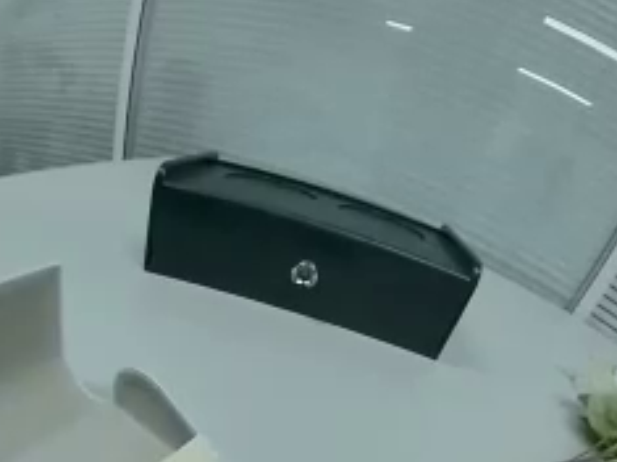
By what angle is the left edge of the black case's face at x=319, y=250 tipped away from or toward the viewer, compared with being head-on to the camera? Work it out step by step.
Normal (right, down, forward): x=-0.07, y=0.17, z=-0.98
Result: 3 degrees away from the viewer

